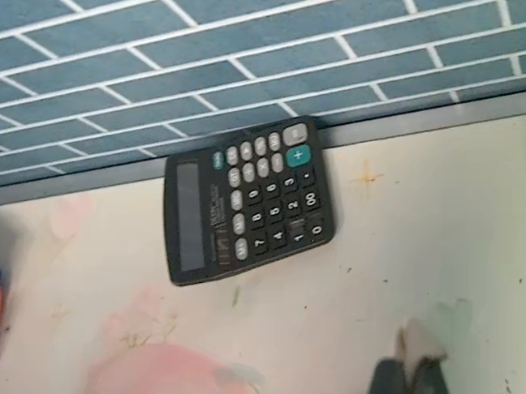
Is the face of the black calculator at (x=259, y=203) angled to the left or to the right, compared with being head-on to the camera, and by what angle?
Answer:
22 degrees to the left.
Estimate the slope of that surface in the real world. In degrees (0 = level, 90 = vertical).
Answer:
8 degrees.
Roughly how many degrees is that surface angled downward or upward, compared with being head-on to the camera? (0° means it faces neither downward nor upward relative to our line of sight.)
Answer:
17 degrees upward.
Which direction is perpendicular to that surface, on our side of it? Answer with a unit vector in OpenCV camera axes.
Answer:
x=-0.36, y=-0.28, z=-0.89
